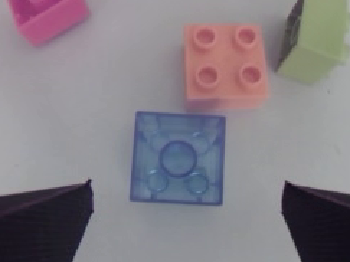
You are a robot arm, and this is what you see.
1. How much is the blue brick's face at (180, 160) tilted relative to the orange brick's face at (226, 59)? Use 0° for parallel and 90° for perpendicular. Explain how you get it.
Normal (right, down, forward): x=-0.03, y=-0.16, z=-0.99
Other normal: x=-0.03, y=-0.20, z=-0.98
Result: 2 degrees
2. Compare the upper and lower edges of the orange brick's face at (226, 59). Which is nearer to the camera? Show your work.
Normal (right, down, forward): x=-0.03, y=-0.20, z=-0.98
Result: the lower edge
